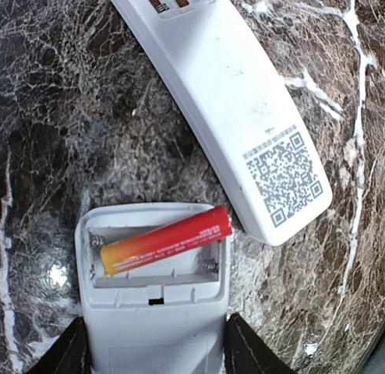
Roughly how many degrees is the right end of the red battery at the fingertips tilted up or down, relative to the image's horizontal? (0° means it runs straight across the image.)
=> Up by 20 deg
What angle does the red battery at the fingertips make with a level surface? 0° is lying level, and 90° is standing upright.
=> 11 deg
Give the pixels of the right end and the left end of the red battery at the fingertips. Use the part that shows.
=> <229, 218> and <102, 263>
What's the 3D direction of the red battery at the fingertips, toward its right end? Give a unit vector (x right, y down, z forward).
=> [0.93, -0.36, 0.02]
